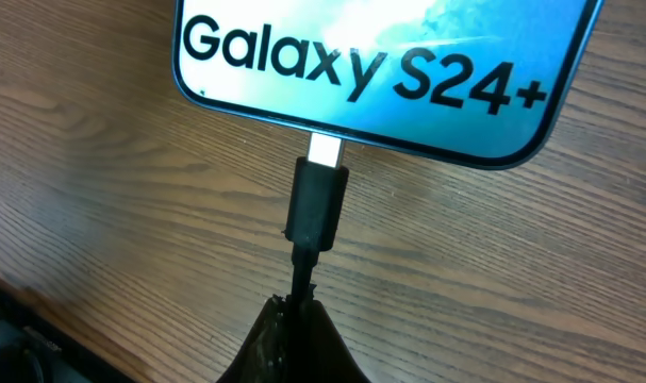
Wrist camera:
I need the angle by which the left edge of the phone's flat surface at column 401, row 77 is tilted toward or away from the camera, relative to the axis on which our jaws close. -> 15 deg away.
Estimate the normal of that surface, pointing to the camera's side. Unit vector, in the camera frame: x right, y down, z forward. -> (-0.22, 0.20, -0.96)
